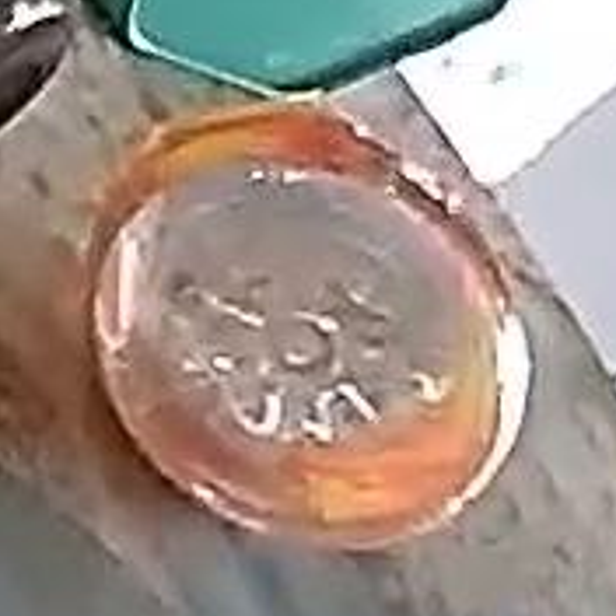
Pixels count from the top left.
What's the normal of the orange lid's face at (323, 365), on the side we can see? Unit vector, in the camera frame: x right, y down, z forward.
x=0.03, y=0.30, z=-0.95

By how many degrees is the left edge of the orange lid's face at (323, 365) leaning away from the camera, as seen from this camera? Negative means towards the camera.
-2

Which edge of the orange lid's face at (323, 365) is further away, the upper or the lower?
The lower edge

